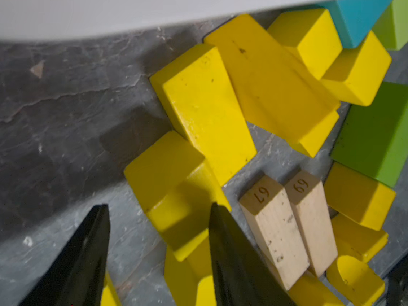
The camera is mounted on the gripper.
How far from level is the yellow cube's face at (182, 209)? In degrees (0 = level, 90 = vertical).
3 deg
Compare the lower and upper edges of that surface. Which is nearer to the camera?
The upper edge
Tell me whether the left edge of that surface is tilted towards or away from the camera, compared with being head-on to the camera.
Towards
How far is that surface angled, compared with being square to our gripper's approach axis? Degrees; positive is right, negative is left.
24
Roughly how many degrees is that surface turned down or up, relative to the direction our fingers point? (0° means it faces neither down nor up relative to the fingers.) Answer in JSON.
{"direction": "up", "degrees": 18}
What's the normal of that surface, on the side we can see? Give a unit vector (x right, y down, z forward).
[0.55, 0.36, -0.76]
